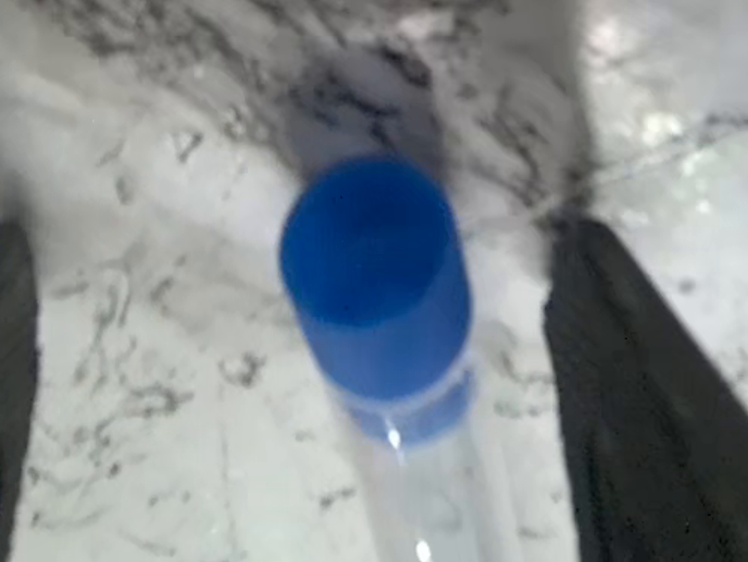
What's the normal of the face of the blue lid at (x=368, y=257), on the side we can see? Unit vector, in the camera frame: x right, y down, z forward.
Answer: x=-0.08, y=-0.39, z=-0.92
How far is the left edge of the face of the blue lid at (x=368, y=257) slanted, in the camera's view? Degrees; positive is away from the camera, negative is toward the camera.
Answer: 5
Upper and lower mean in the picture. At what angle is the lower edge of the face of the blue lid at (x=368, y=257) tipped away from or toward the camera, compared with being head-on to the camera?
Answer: toward the camera by 24°
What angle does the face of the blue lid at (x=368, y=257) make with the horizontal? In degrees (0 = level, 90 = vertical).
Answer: 78°
